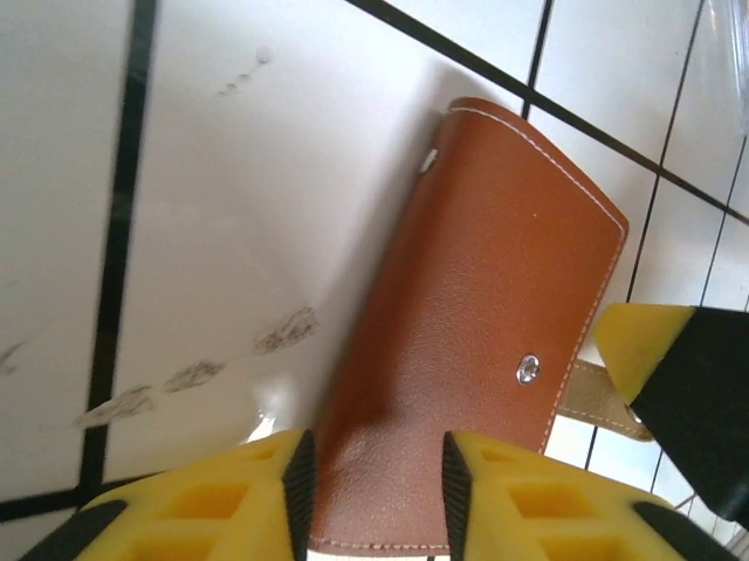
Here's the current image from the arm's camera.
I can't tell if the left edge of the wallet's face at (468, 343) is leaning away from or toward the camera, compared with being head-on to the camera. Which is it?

toward

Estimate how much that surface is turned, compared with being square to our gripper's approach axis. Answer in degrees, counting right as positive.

31

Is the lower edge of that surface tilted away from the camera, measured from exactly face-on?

yes

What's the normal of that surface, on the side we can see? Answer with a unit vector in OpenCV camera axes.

[0.51, 0.18, -0.84]

